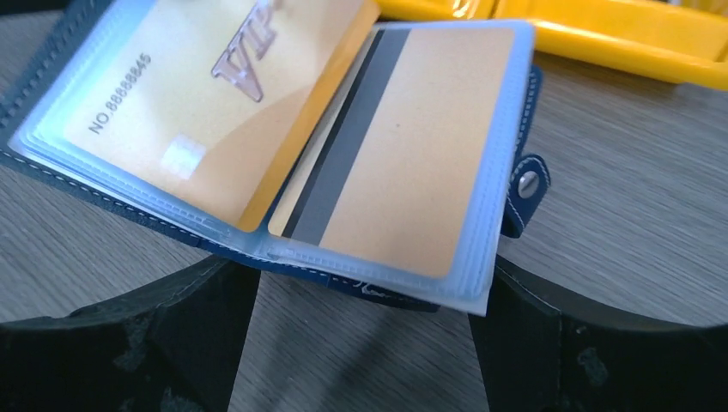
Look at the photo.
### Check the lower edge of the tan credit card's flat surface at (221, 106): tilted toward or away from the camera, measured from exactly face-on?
Toward.

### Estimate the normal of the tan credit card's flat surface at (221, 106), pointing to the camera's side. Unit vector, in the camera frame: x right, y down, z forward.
(0.22, -0.11, -0.97)

